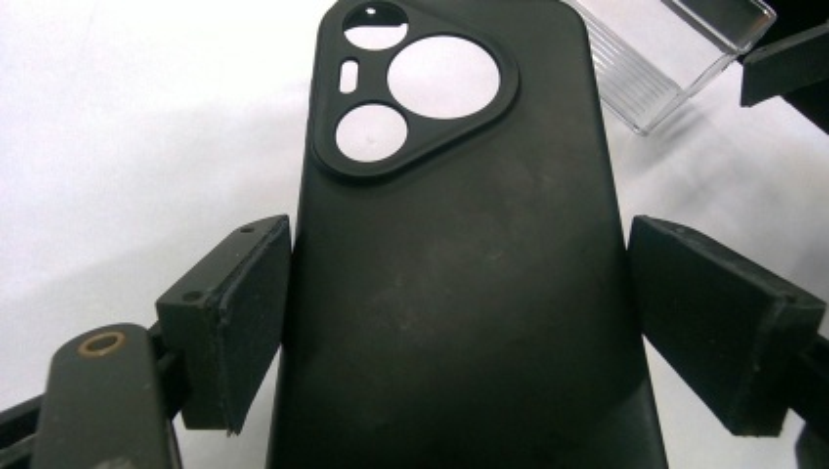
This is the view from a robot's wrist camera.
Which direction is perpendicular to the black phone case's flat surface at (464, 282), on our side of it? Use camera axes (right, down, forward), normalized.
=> (-0.03, -0.32, -0.95)
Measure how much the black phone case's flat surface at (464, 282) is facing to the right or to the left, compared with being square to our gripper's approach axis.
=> 2 degrees left.
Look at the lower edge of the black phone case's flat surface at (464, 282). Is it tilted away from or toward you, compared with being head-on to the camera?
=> Toward.
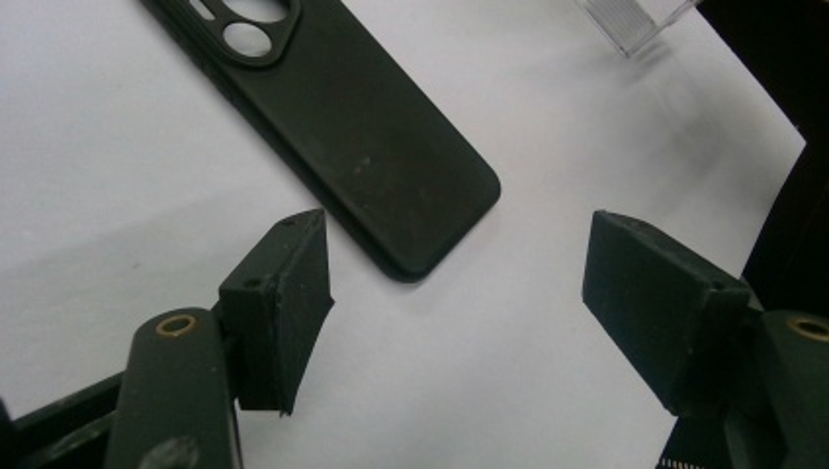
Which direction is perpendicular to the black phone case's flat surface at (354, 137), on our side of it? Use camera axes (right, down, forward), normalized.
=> (0.45, -0.36, -0.82)
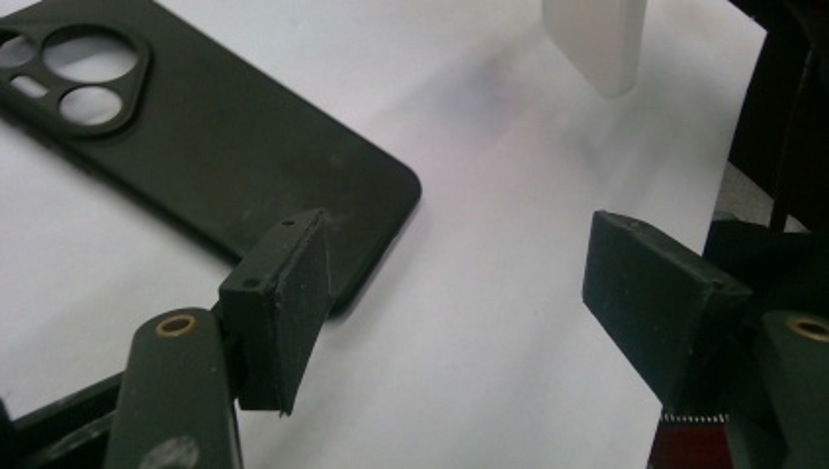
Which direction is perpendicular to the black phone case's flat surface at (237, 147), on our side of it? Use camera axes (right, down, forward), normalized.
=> (0.33, -0.43, -0.84)
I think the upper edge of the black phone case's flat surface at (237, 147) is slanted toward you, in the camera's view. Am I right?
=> Nope.
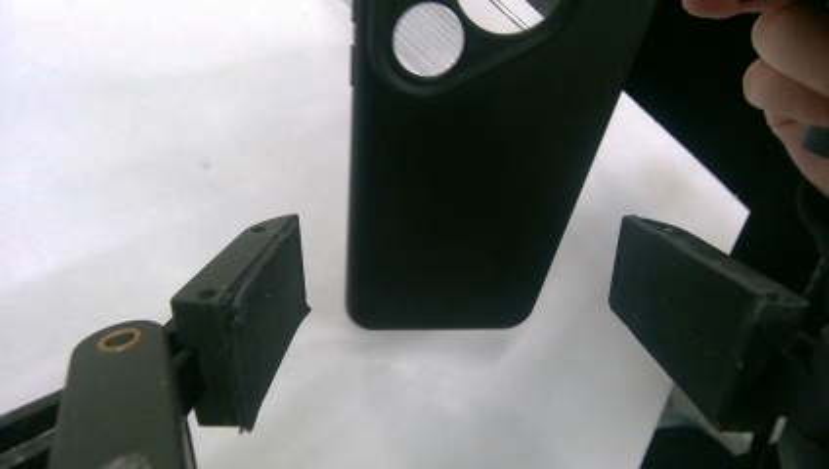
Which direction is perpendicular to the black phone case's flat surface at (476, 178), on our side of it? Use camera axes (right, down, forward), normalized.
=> (0.12, 0.61, -0.79)
